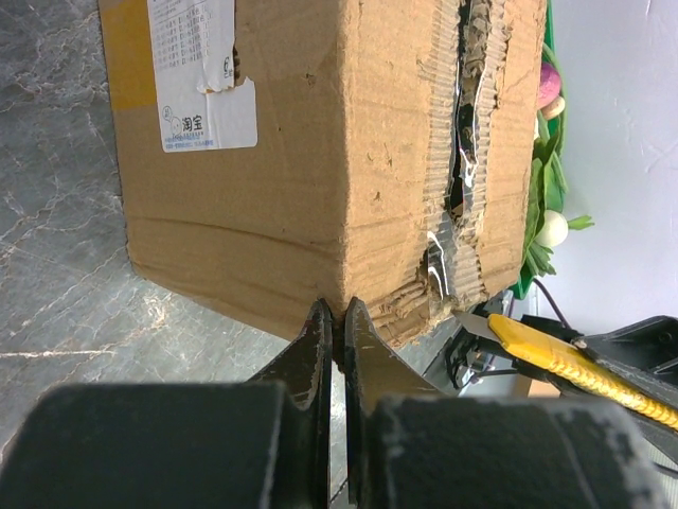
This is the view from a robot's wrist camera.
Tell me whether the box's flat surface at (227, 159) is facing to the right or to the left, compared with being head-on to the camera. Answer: to the left
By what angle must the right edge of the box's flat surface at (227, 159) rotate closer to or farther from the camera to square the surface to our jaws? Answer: turn it 42 degrees farther from the camera
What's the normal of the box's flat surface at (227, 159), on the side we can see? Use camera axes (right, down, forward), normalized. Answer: x=-0.67, y=0.19, z=-0.71
